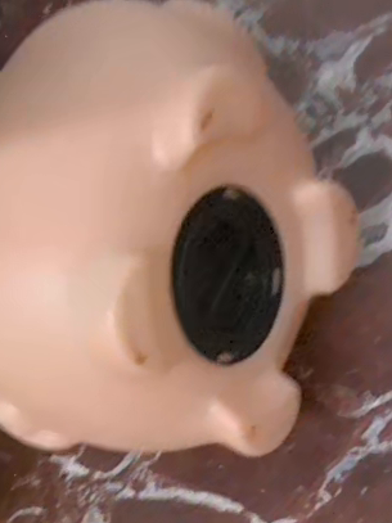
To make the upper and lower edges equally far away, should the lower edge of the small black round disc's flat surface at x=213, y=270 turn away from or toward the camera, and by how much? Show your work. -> Normal (right, down, forward): x=0.65, y=0.01, z=-0.76
Result: Turn it toward the camera by 1 degree
